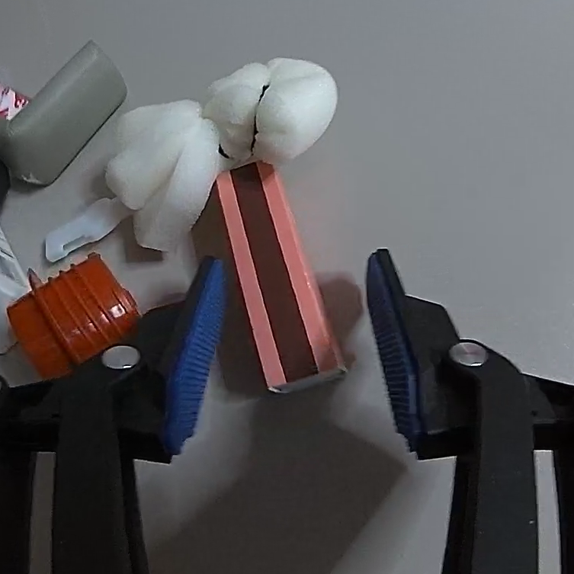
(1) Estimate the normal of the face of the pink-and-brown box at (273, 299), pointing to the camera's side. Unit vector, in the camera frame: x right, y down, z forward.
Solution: x=-0.20, y=-0.28, z=-0.94
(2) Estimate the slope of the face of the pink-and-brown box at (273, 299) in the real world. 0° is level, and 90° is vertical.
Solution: 2°
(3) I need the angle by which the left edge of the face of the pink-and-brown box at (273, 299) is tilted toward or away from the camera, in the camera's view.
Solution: away by 14°
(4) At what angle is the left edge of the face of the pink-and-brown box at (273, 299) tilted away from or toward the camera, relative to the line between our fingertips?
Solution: away by 11°
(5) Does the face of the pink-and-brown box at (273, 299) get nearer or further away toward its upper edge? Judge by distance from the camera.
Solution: further away
